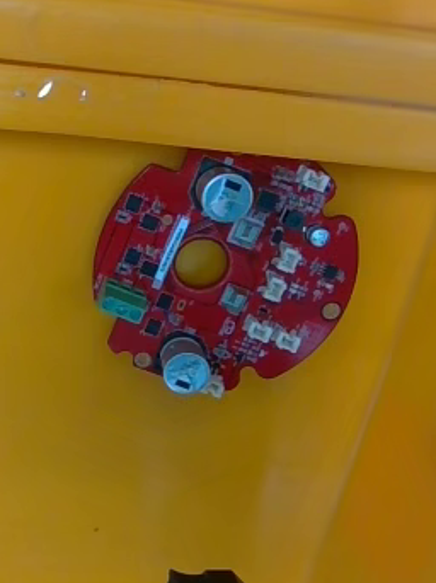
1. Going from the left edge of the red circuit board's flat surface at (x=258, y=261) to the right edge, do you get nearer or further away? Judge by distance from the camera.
further away
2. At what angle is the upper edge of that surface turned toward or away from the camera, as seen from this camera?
toward the camera by 18 deg
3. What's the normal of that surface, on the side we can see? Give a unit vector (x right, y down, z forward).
(0.16, 0.34, -0.93)
